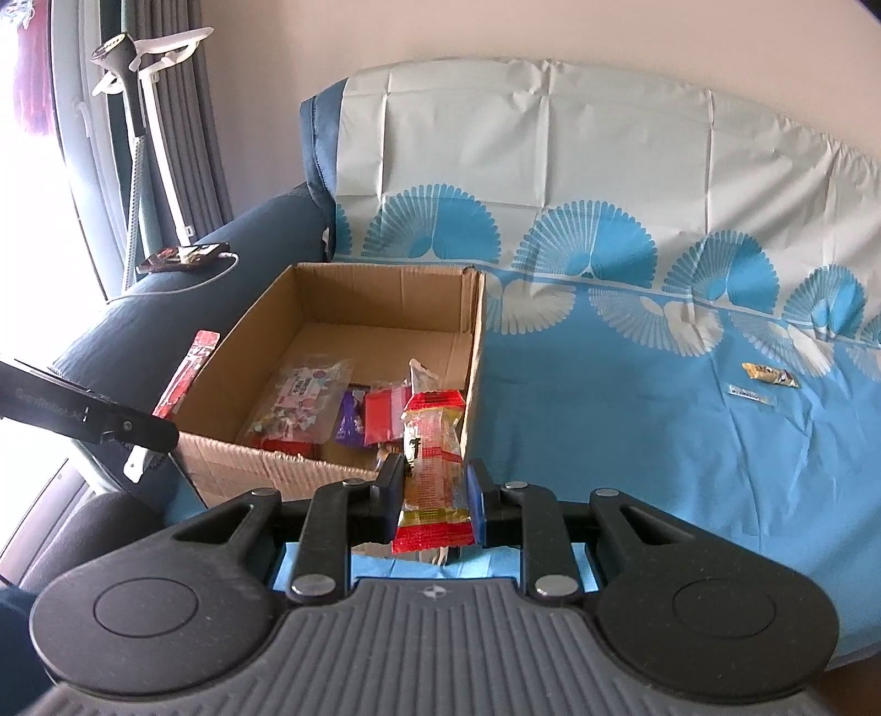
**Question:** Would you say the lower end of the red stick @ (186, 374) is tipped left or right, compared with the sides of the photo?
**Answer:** Left

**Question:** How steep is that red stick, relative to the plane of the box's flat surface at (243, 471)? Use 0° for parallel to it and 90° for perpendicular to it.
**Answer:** 69°

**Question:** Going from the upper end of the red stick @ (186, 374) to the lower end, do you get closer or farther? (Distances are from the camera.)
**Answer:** Closer

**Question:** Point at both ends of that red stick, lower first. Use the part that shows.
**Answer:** (160, 419) and (214, 330)

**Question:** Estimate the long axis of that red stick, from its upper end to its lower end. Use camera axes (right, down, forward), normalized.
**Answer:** [-0.26, 0.78, -0.57]

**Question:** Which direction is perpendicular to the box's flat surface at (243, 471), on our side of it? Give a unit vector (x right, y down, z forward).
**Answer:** [-0.15, 0.55, -0.82]

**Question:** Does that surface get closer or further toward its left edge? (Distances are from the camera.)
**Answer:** Further

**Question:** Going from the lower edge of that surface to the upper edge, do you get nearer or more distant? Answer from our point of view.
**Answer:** Nearer

